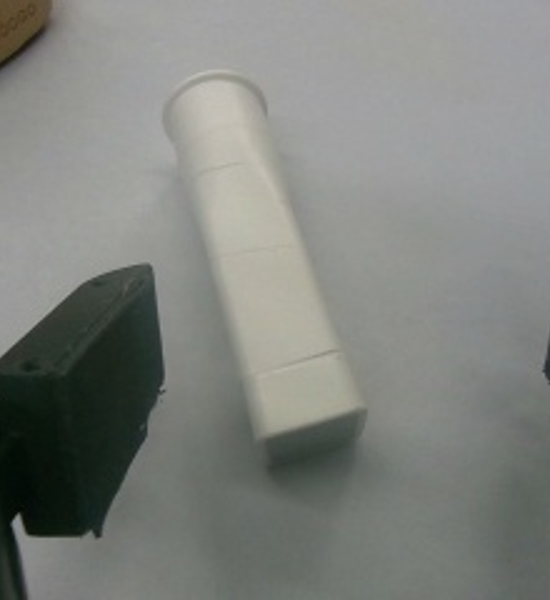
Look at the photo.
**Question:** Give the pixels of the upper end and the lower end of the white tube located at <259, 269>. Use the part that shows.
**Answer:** <197, 74> and <318, 453>

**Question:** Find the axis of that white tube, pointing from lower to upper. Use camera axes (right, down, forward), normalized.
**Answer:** (-0.27, -0.85, 0.46)

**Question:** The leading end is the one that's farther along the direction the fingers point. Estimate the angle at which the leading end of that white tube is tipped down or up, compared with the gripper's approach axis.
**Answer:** up by 45°

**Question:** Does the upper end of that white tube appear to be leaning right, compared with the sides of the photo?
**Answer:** no

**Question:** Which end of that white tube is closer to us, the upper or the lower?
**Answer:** the lower end

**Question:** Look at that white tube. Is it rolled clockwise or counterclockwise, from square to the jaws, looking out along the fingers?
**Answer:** counterclockwise

